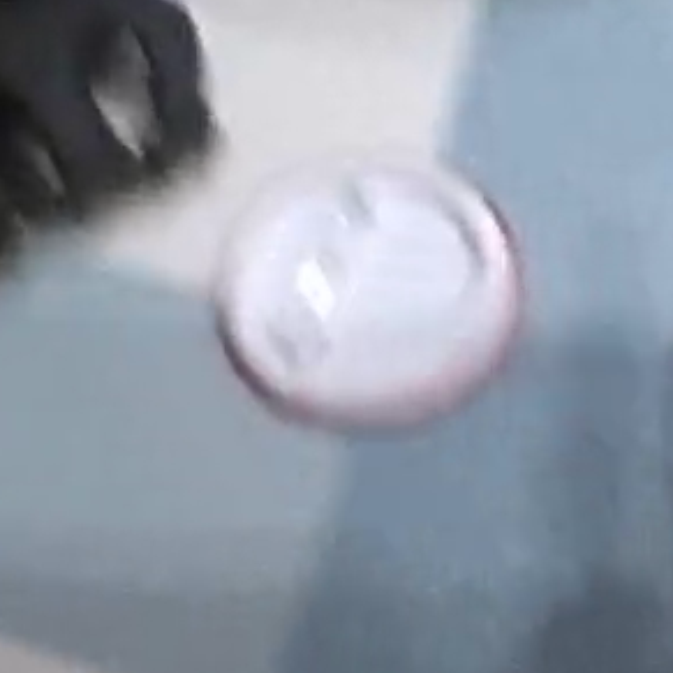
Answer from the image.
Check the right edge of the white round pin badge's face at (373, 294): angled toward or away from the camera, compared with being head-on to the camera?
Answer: Toward.
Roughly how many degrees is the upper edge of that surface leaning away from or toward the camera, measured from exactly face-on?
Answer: 24° away.
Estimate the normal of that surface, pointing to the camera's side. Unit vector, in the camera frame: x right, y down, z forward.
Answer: [-0.27, -0.36, -0.89]
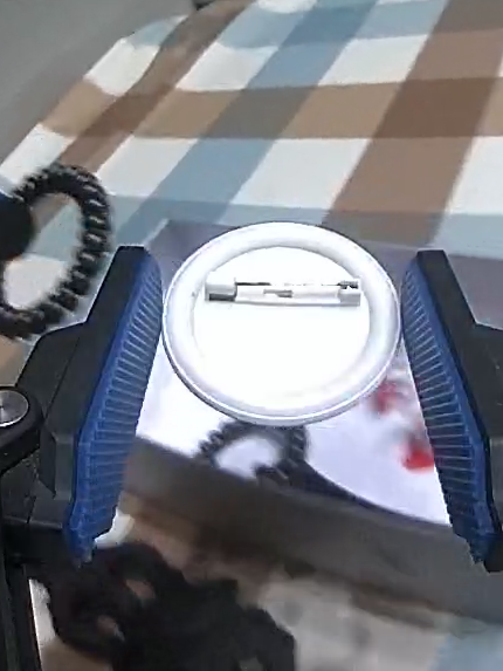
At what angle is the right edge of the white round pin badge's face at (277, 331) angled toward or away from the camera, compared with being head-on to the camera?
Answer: 1° toward.
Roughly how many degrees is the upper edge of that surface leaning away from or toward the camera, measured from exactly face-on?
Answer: 25° away.
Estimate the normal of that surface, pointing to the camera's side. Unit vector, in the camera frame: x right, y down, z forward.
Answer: [-0.04, -0.42, -0.90]
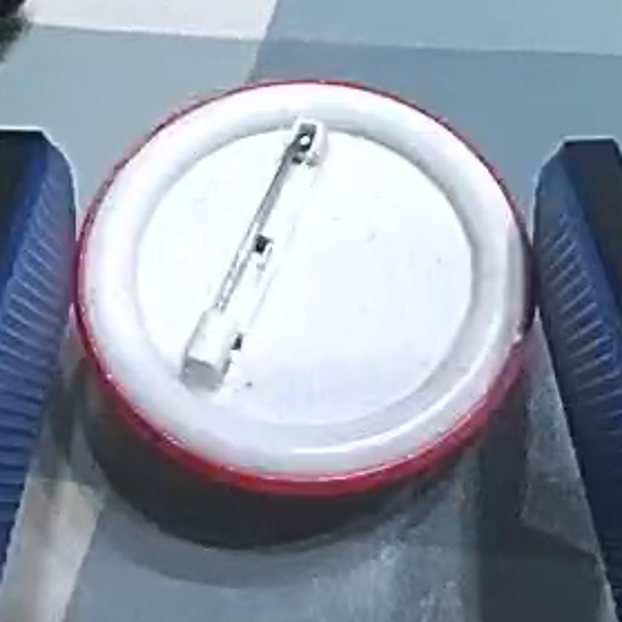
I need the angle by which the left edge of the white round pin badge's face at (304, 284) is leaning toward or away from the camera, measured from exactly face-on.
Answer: 4° away.
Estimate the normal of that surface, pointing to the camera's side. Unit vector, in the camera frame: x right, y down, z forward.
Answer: [-0.06, -0.33, -0.94]
